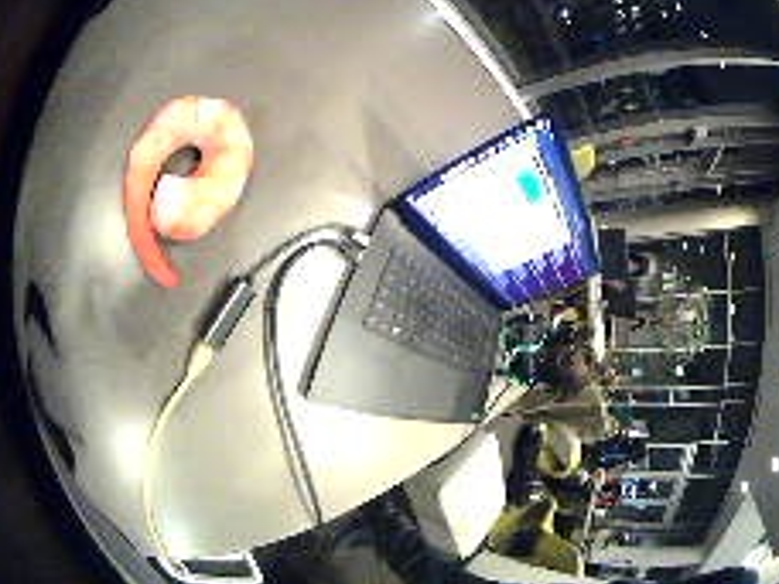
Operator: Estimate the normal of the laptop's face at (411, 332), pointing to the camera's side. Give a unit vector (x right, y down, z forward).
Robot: x=0.62, y=-0.02, z=-0.78
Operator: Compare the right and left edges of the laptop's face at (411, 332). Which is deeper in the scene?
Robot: Right
